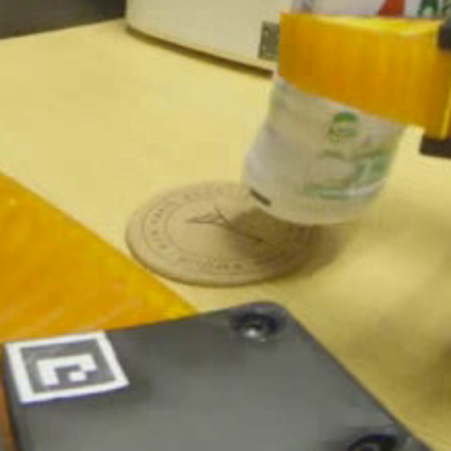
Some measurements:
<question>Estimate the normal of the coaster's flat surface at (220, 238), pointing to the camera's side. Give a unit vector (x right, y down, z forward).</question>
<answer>(0.07, -0.79, -0.61)</answer>
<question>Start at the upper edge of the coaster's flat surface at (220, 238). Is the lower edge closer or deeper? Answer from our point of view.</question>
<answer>closer</answer>
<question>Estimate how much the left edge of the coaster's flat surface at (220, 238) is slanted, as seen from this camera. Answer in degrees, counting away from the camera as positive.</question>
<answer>-7</answer>
